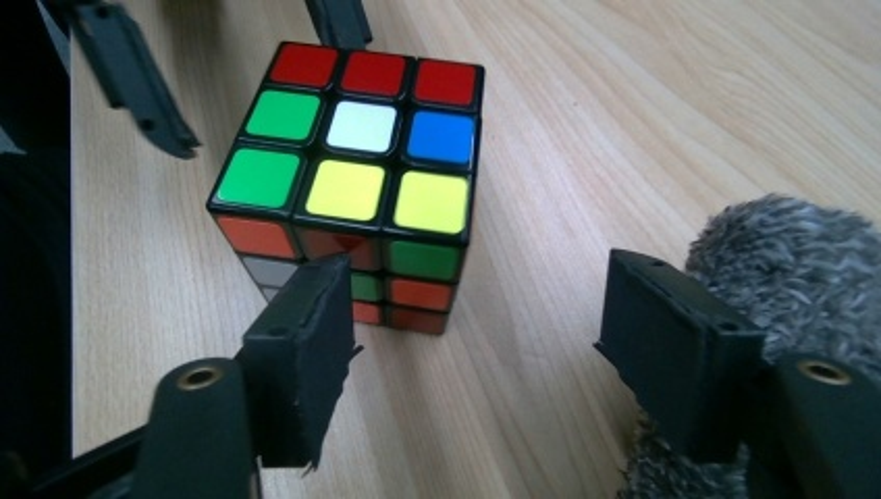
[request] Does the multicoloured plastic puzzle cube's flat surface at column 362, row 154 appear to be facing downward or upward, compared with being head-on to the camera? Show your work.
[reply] Normal (right, down, forward): (0.07, -0.46, -0.89)
Result: Upward
